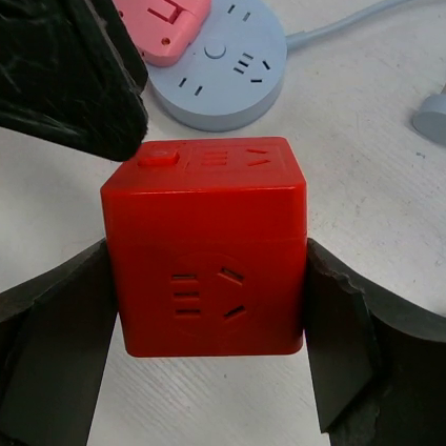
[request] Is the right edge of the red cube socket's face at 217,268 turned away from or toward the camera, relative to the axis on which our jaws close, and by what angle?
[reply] 1° toward.
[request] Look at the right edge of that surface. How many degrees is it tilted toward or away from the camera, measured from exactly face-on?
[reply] 3° toward.
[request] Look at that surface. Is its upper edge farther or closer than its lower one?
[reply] Closer.
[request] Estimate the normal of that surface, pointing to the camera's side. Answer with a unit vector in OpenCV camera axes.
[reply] (-0.03, 0.42, -0.91)
